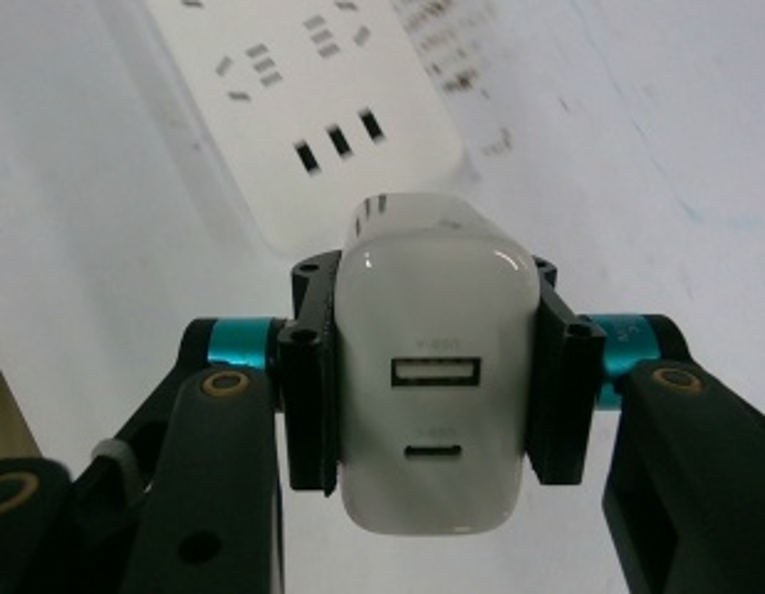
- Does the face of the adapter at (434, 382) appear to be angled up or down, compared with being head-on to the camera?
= Down.
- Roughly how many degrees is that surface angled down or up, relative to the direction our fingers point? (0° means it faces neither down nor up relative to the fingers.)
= Up by 2 degrees.
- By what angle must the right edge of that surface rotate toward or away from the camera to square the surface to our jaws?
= 0 degrees.
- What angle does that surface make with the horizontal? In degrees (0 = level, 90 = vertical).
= 17 degrees.
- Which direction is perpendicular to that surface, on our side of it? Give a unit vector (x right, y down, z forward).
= [0.04, 0.27, -0.96]
